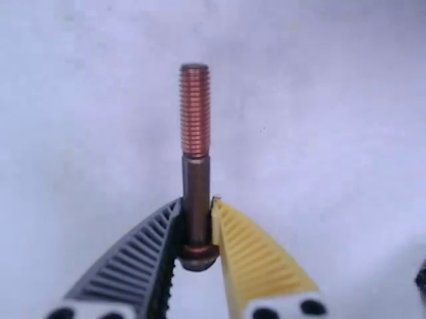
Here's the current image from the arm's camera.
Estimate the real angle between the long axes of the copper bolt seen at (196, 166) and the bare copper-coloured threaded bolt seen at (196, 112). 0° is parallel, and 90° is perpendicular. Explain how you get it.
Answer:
Ends: upper (193, 64); lower (199, 270)
Axis, lower to upper (right, down, forward): x=-0.01, y=-0.97, z=-0.24
Other ends: upper (194, 64); lower (197, 157)
Other axis, lower to upper: x=-0.01, y=-0.96, z=-0.27
Result: 2°
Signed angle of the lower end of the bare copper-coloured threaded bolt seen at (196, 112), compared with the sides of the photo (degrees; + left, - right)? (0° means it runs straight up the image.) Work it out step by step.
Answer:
Ends: lower (197, 157); upper (194, 64)
Result: -2
